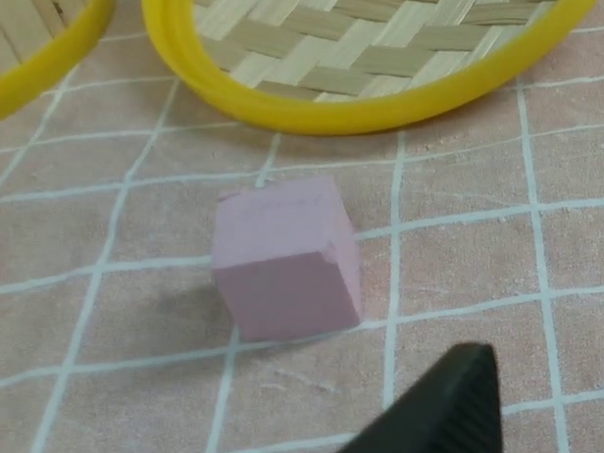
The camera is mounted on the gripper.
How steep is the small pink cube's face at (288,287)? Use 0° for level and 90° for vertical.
90°
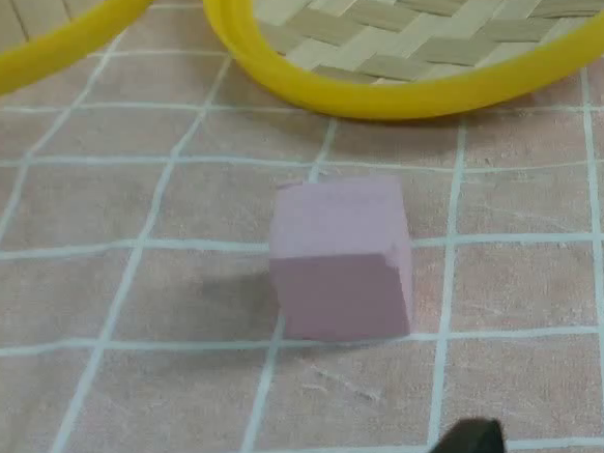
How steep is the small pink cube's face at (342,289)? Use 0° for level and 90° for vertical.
90°
